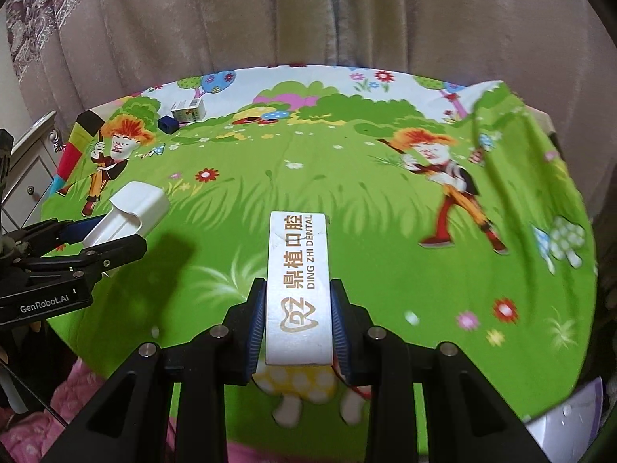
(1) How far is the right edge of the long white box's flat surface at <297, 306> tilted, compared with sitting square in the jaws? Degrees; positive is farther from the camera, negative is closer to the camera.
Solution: 1
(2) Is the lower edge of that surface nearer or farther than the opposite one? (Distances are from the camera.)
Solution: nearer
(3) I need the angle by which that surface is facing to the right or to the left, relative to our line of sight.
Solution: 2 deg right
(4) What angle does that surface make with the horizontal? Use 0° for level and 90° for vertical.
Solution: 12 deg
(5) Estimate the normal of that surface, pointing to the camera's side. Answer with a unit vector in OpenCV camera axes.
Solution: [0.07, -0.49, -0.87]
